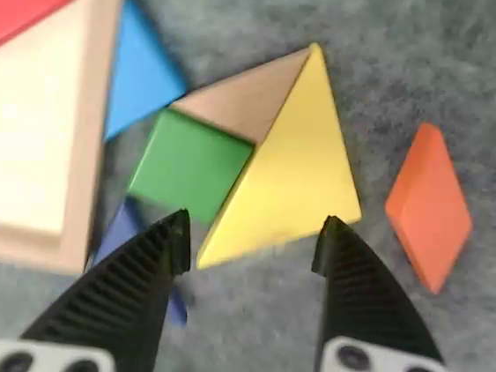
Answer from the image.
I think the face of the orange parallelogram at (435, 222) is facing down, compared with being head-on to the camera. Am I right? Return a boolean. true
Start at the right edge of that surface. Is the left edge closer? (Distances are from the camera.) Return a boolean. true
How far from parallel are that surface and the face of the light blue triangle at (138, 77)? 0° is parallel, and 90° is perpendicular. 13 degrees
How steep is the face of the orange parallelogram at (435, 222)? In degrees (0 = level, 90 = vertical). 11 degrees
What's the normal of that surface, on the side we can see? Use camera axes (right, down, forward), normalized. x=0.25, y=0.44, z=-0.86
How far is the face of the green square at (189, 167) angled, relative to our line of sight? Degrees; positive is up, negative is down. -25
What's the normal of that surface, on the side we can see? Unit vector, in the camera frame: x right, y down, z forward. x=0.04, y=0.46, z=-0.89
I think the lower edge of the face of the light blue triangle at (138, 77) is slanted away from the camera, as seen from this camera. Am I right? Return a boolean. true
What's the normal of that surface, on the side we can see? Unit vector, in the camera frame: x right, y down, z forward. x=0.02, y=0.47, z=-0.88
